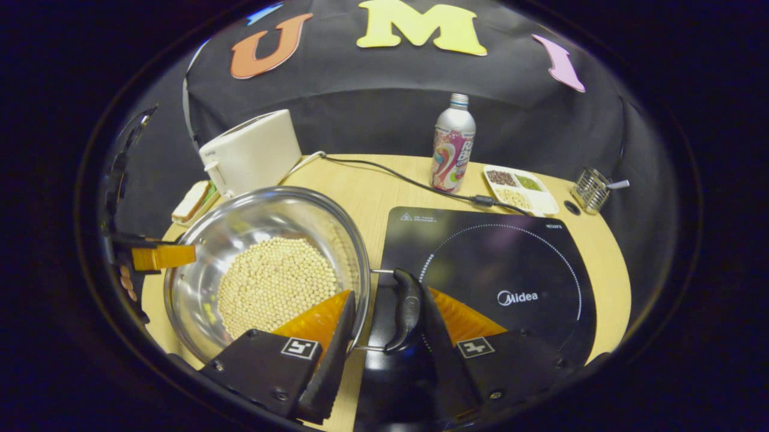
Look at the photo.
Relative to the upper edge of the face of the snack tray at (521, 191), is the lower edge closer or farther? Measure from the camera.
closer
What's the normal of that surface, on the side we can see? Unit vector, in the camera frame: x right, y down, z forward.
x=-0.05, y=-0.68, z=-0.73
